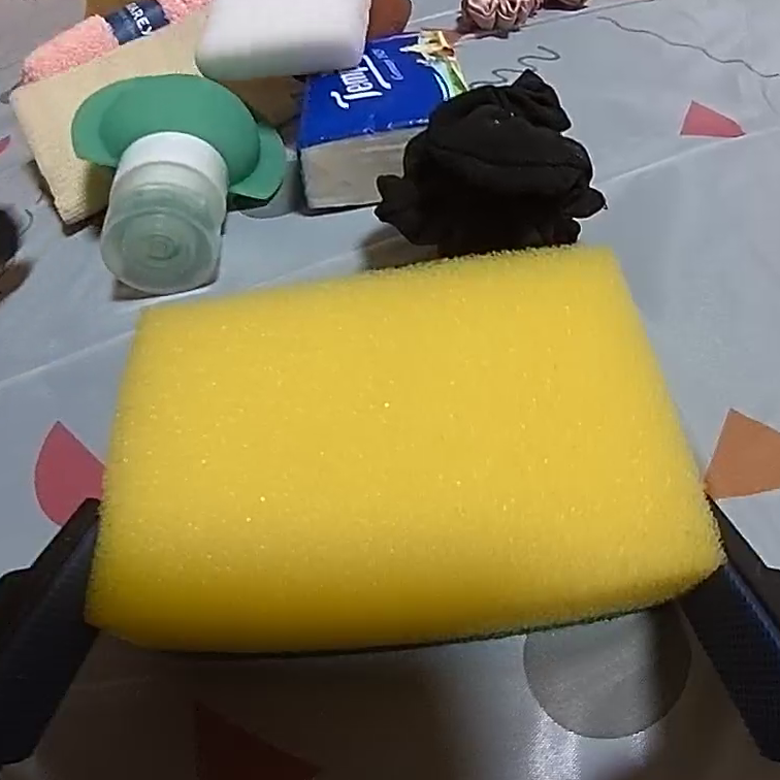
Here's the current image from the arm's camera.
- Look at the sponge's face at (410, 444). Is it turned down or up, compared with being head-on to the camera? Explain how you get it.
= Normal (right, down, forward): x=-0.09, y=-0.54, z=-0.83
Result: up
